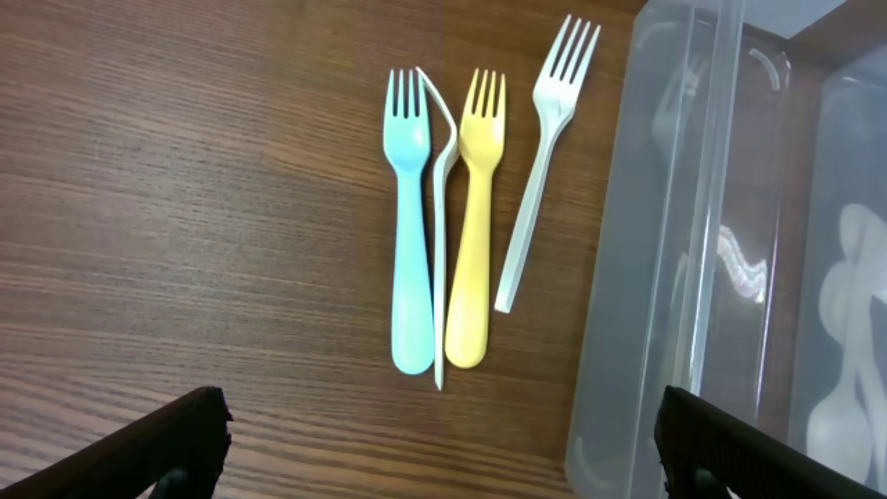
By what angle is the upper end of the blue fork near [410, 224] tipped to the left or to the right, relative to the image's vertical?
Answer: Left by 2°.
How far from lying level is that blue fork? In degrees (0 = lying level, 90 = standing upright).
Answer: 1°.
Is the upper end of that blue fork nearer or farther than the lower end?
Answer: Farther.
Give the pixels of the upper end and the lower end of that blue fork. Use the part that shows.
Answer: [404, 69] and [415, 373]
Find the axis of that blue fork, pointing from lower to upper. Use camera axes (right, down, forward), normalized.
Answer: x=-0.04, y=-0.99, z=0.11
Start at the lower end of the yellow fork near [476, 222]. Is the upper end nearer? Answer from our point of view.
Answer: No.
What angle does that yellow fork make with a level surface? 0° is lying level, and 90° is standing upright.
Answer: 0°.
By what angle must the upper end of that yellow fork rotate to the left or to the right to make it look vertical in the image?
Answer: Turn it left by 4°.
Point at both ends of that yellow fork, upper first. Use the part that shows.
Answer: [488, 70] and [465, 368]
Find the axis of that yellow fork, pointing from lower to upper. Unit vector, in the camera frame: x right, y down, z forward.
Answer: x=0.09, y=-0.99, z=0.14
